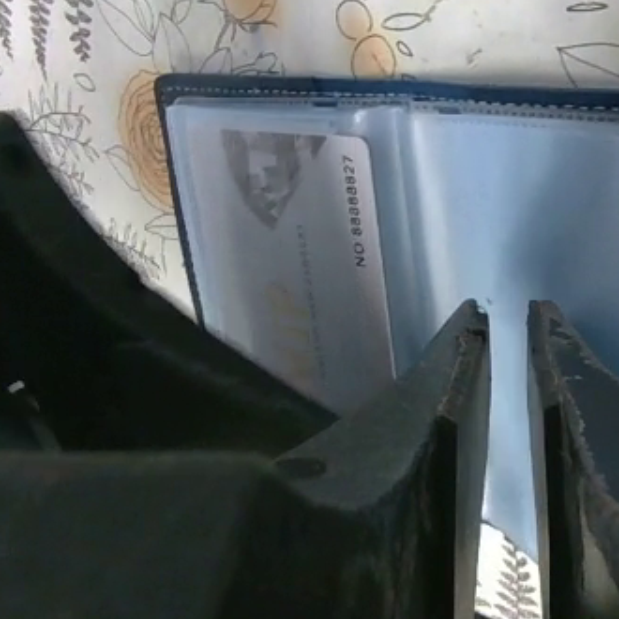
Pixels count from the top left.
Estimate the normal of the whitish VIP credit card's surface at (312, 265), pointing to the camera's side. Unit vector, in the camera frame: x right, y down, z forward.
[-0.68, 0.37, -0.63]
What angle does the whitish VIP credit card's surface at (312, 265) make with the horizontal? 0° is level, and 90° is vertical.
1 deg.
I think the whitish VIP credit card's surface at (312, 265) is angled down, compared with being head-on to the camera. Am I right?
Yes.
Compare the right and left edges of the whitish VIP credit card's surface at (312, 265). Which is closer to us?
Right.
